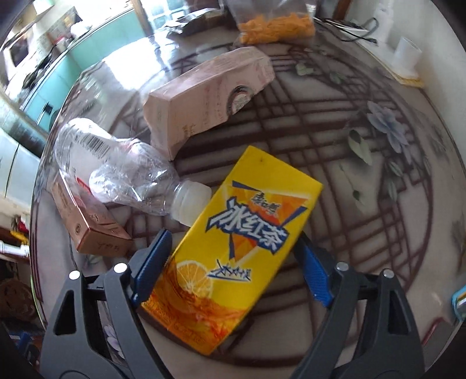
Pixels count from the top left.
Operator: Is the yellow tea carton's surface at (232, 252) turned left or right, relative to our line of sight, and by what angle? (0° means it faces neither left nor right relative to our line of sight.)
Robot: 6° left
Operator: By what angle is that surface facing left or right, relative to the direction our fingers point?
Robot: 8° left
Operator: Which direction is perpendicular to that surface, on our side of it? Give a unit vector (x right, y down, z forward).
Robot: (-0.11, -0.33, -0.94)
